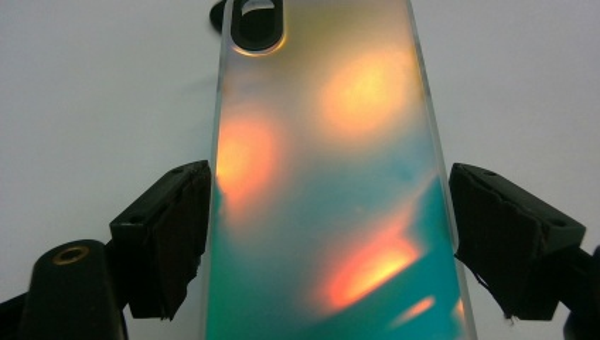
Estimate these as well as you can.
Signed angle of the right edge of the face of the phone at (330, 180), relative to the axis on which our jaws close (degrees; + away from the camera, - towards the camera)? 1
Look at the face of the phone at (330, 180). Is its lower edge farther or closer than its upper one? closer
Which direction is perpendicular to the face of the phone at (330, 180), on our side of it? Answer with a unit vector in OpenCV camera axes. (0.02, -0.34, -0.94)
